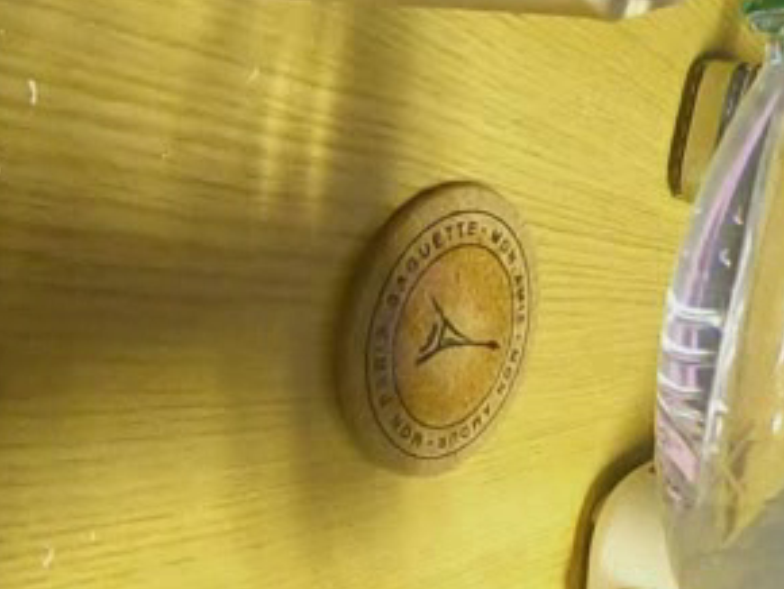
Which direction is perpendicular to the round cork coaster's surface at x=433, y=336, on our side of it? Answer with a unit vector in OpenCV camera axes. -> (0.73, 0.12, -0.67)
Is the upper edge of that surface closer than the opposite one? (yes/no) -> yes
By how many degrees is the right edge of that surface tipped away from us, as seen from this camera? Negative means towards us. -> 50
